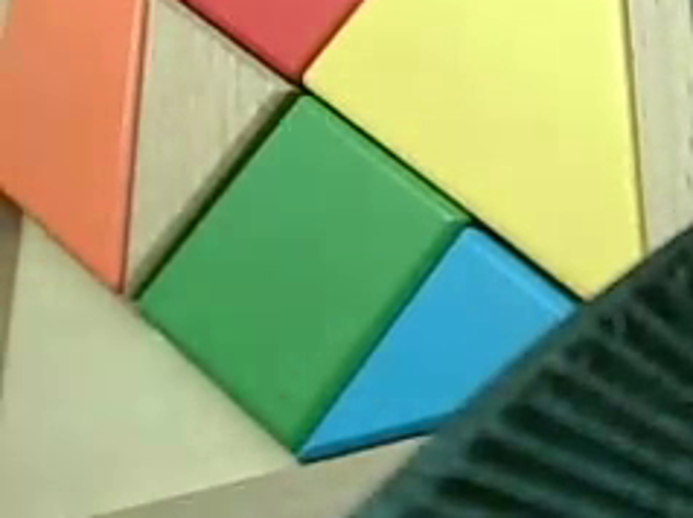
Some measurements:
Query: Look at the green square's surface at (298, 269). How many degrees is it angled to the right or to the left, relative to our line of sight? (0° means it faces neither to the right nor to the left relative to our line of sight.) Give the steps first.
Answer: Normal (right, down, forward): x=-0.59, y=-0.20, z=-0.78
Result: 38 degrees left
